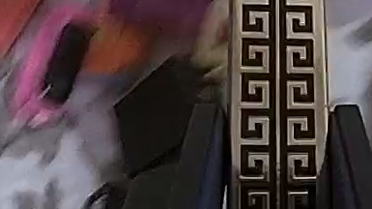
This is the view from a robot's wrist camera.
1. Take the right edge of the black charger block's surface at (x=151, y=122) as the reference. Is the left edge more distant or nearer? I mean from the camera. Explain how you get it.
Normal (right, down, forward): x=-0.77, y=-0.08, z=-0.63
Result: More distant
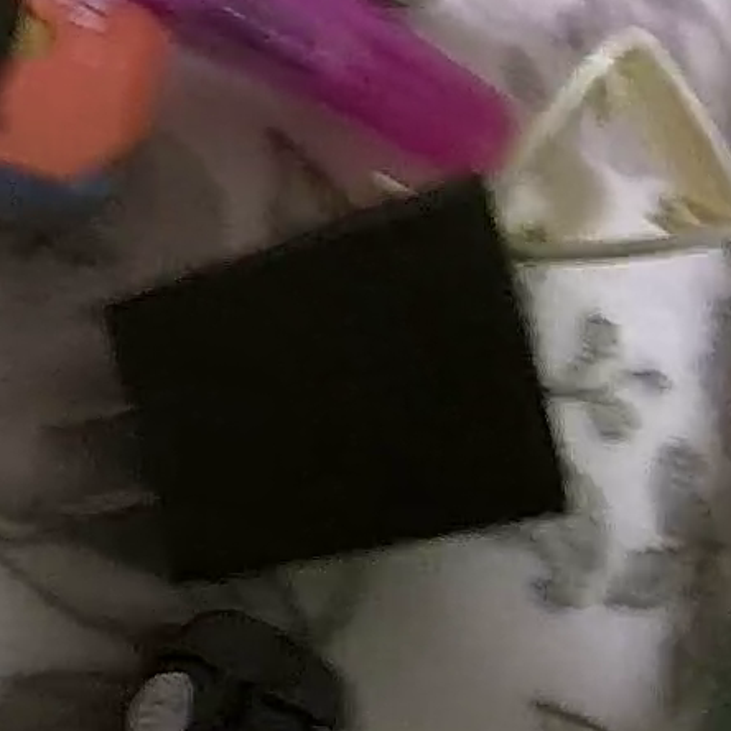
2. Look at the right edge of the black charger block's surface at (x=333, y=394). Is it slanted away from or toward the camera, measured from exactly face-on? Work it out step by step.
Normal (right, down, forward): x=-0.12, y=-0.04, z=-0.99
Result: Toward the camera
